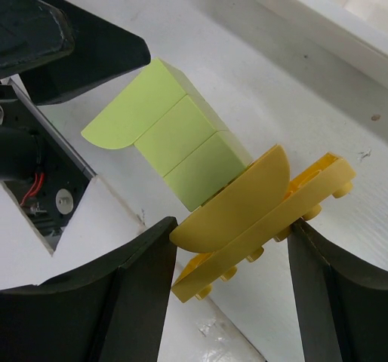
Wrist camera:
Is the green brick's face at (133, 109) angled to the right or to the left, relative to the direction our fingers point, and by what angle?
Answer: Left by 7°.
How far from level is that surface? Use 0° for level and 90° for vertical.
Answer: 20°.
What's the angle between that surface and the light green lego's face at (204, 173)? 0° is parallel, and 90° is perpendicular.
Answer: 2°.
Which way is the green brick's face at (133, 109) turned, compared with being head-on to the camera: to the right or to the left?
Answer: Left.
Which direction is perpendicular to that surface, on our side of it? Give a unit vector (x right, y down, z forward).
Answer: [-0.26, 0.18, -0.95]
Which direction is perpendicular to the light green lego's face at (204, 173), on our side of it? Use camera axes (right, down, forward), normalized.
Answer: [-0.24, 0.20, -0.95]
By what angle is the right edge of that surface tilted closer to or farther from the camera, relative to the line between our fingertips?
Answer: Closer by 5°.
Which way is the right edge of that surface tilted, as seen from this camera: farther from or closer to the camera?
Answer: Closer.
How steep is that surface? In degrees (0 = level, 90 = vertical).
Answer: 22°.
